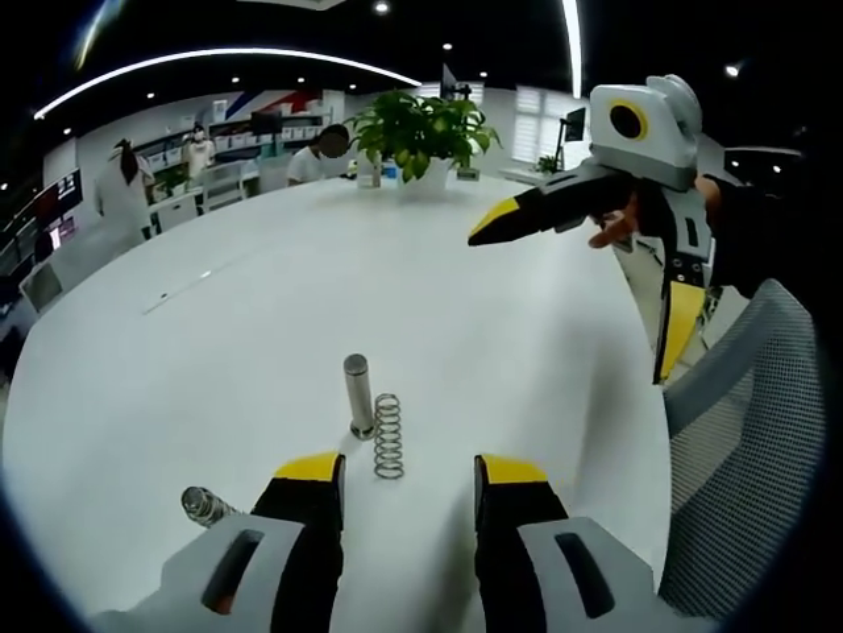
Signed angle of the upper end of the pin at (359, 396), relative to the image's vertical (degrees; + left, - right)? 7
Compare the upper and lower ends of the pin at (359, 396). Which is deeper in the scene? lower
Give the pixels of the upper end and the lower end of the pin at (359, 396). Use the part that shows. (354, 353) and (365, 439)
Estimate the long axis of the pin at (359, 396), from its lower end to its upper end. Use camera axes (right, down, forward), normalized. (0.08, -0.82, -0.57)
